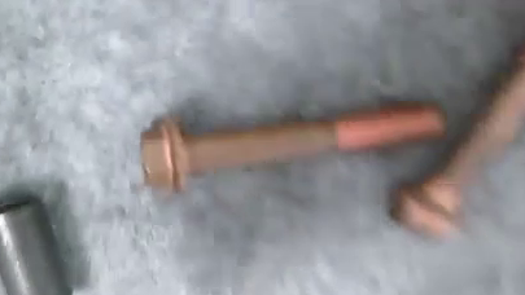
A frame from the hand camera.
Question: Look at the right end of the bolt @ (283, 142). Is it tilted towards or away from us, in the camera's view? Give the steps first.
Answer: Ends: right (443, 120); left (142, 161)
Axis, left to right (right, down, forward): [0.95, -0.10, 0.28]
Result: away from us

